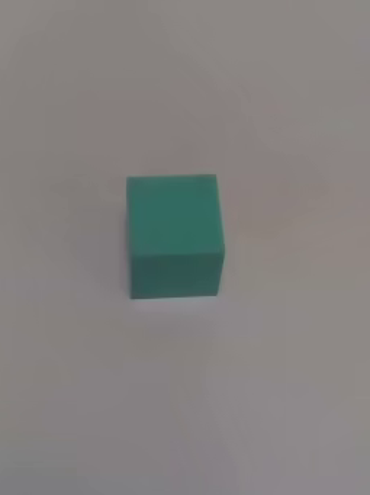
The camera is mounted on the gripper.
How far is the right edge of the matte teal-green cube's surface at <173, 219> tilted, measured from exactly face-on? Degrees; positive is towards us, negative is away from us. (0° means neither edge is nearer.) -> -1
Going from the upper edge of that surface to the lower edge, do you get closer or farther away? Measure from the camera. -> Closer.
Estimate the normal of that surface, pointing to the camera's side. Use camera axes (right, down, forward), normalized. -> (0.03, -0.50, -0.86)
